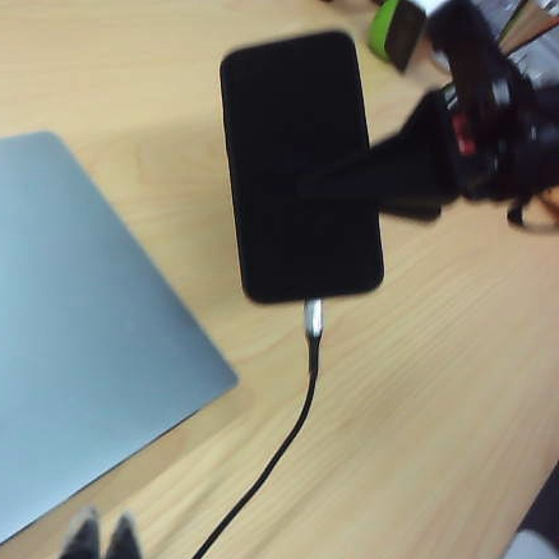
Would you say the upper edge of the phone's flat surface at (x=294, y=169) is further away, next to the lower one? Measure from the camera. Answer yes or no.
yes
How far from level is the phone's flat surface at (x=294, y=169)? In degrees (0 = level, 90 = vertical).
49°
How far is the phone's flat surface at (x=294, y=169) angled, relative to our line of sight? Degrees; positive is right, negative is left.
1
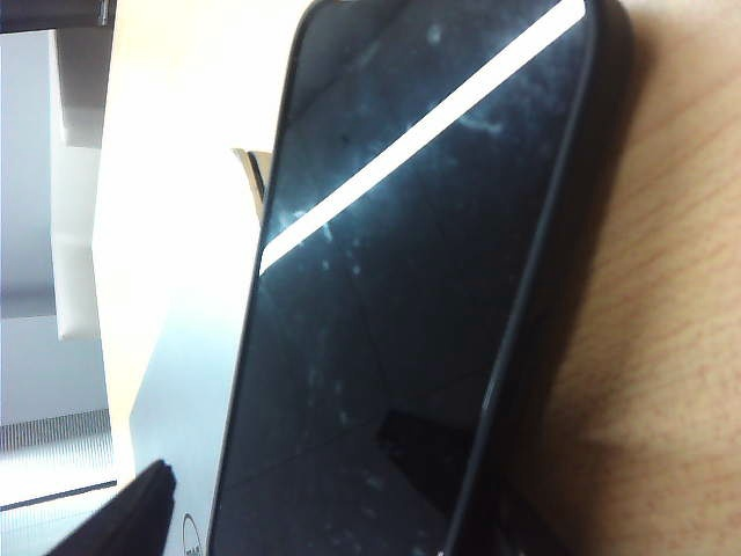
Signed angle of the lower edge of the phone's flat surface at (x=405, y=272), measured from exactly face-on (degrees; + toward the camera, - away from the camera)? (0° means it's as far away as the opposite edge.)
2
